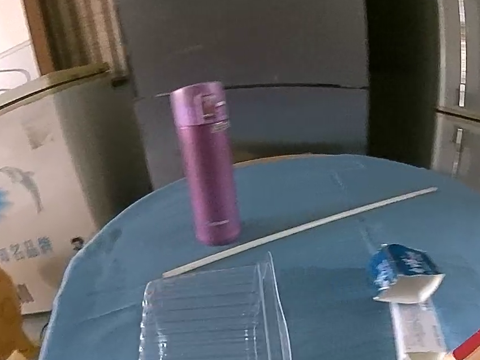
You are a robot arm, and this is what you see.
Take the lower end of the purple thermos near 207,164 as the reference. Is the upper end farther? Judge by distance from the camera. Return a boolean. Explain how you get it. Ends: upper 194,83; lower 220,245
Axis, lower to upper (right, down, forward): (-0.09, -0.91, -0.41)
Result: False
